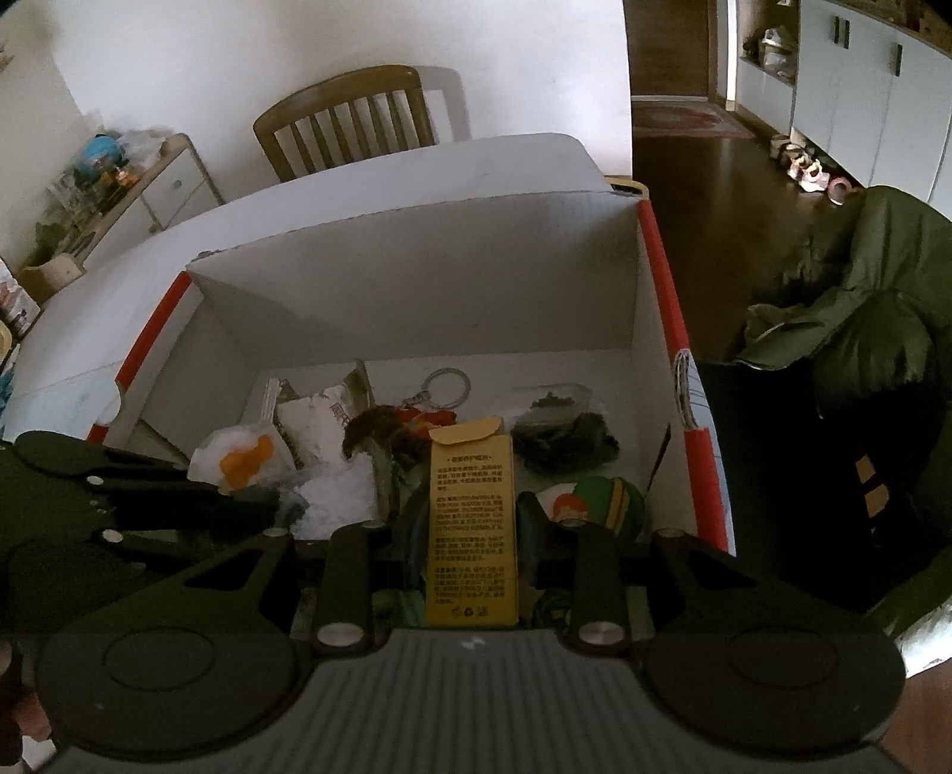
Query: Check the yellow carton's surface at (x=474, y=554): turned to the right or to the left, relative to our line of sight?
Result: to the left
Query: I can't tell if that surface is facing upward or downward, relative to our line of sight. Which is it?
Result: upward
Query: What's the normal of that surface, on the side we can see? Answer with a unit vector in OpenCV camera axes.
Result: (-0.17, -0.66, -0.73)
